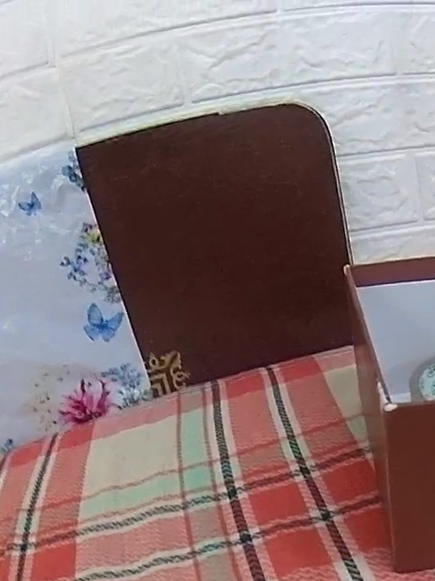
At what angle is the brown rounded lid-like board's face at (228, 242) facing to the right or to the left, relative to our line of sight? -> 6 degrees right
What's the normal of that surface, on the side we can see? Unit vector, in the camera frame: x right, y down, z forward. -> [0.10, 0.19, -0.98]
